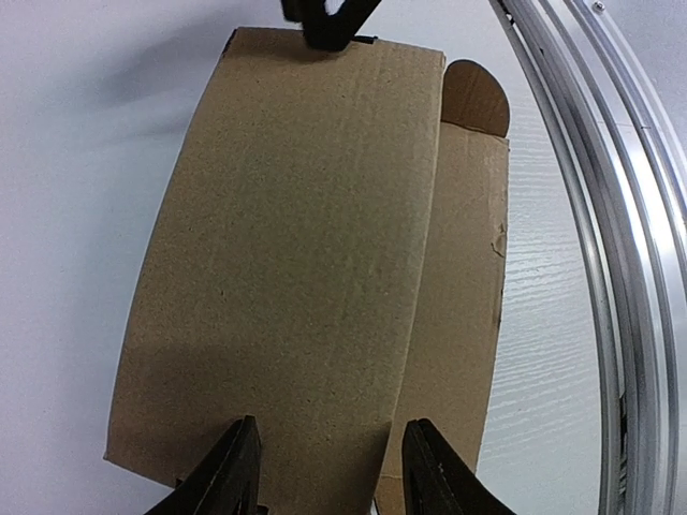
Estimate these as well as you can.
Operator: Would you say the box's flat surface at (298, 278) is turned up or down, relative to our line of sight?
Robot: up
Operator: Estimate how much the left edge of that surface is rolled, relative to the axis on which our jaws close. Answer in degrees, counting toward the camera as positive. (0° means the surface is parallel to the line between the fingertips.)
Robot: -1
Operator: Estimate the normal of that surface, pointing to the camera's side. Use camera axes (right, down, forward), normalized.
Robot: [0.01, -0.24, -0.97]
